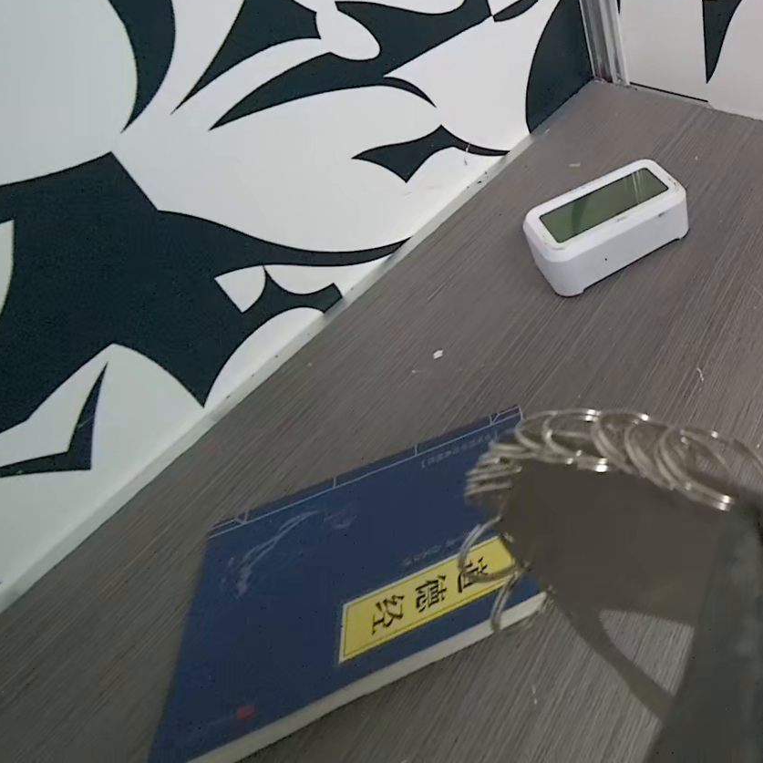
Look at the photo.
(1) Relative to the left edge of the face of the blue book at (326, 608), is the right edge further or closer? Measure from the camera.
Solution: Closer
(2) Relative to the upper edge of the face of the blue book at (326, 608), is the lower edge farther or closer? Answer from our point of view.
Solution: Closer
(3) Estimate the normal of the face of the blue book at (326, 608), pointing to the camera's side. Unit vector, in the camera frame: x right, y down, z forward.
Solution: (-0.35, -0.66, -0.66)
